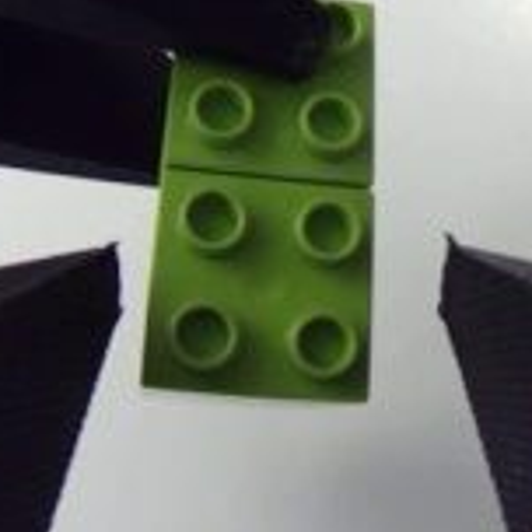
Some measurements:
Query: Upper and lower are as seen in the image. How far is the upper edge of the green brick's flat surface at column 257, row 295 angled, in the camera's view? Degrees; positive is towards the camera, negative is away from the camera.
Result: -6
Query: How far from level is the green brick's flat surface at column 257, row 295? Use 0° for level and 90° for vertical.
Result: 45°
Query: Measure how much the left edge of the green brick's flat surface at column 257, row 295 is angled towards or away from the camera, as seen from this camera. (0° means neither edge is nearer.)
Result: 2° towards
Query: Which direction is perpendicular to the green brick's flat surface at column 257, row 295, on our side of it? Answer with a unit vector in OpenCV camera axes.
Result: (0.05, -0.14, -0.99)
